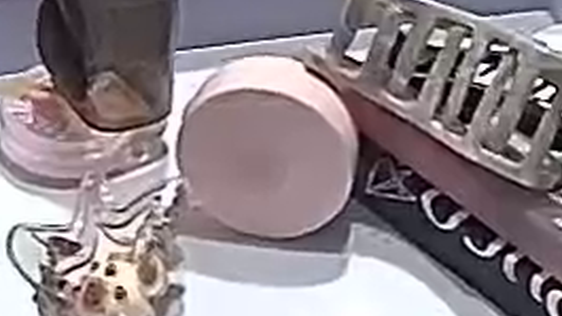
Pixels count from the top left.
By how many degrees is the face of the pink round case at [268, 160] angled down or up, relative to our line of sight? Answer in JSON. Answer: {"direction": "down", "degrees": 30}
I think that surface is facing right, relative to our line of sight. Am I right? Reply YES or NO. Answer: NO
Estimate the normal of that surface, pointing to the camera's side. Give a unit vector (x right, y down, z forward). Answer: [-0.19, 0.49, -0.85]
